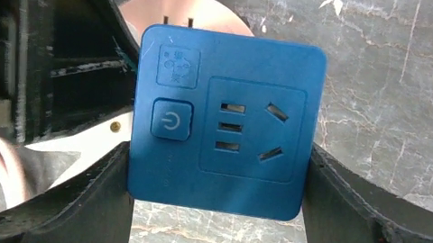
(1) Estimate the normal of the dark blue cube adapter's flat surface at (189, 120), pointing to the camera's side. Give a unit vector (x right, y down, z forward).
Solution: [-0.05, 0.18, -0.98]
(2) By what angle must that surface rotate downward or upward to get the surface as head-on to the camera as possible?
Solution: Turn it up by 10 degrees.
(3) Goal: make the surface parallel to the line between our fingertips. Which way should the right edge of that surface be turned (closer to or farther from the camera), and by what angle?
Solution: Turn it farther from the camera by 2 degrees.
